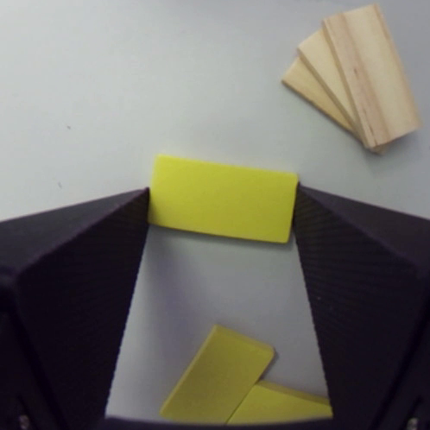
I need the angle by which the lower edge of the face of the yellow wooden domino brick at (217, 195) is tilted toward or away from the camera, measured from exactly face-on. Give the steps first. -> Normal (right, down, forward): x=-0.08, y=0.12, z=-0.99
Result: 4 degrees away from the camera.
